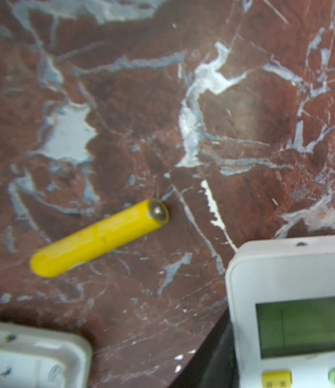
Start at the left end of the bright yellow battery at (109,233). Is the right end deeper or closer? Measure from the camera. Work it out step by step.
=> Ends: right (164,204); left (34,272)
Axis, left to right (right, down, forward): [0.76, -0.43, -0.48]
Result: Closer.
